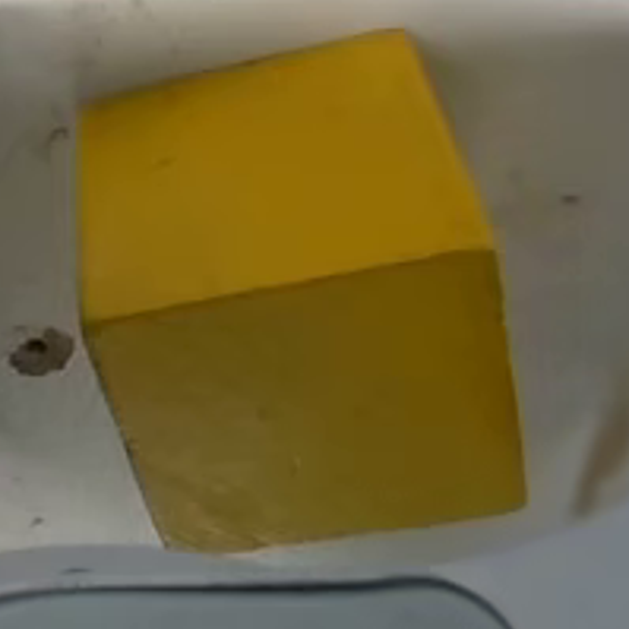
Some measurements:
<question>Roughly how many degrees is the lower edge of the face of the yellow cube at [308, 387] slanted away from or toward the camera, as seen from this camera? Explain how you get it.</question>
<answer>Normal (right, down, forward): [0.14, 0.63, -0.77]
Result: Away by 42 degrees.</answer>
